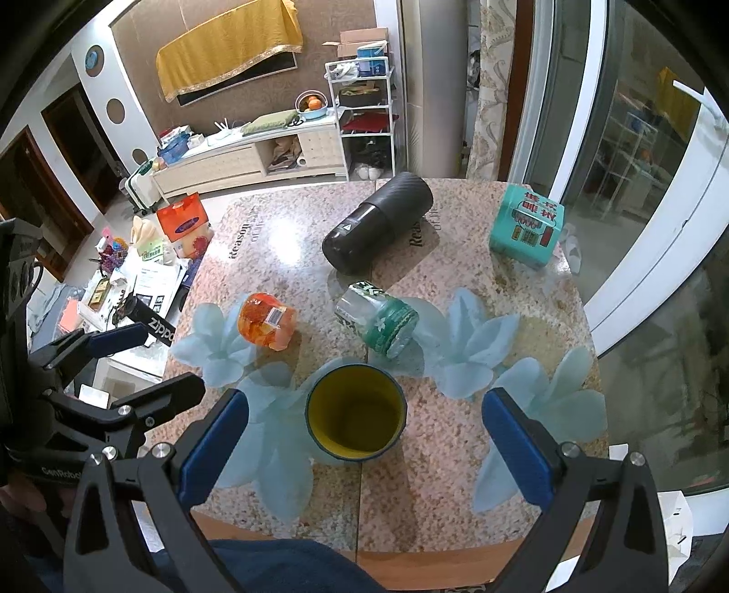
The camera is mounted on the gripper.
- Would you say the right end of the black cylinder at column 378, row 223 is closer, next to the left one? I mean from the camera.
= no
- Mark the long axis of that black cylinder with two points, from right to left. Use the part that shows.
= column 426, row 182 and column 332, row 266
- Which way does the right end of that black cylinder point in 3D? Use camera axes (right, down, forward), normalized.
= [0.68, -0.69, 0.23]
